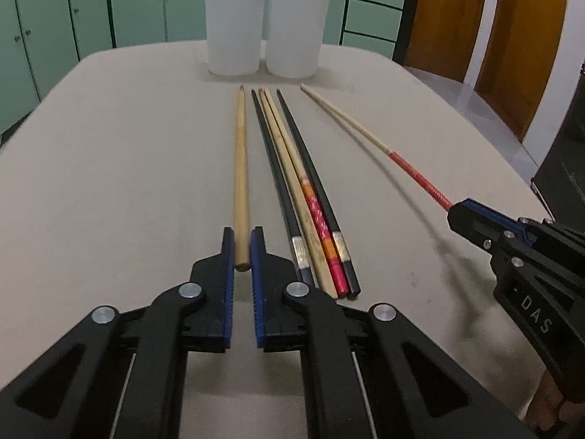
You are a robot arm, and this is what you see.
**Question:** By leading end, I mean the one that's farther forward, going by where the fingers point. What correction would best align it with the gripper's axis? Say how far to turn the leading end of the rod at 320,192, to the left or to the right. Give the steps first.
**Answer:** Ends: upper 276,90; lower 357,296
Axis, lower to upper (right, down, forward): (-0.21, -0.76, 0.61)
Fingers: (-0.18, -0.45, 0.87)
Result: Turn it 5° right.

